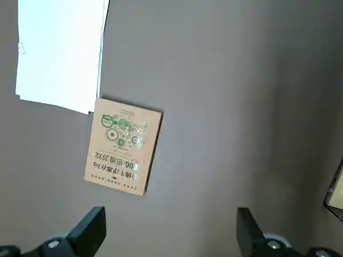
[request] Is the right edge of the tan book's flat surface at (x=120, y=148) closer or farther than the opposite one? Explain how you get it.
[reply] Normal (right, down, forward): (-0.19, 0.17, -0.97)
Result: Closer.
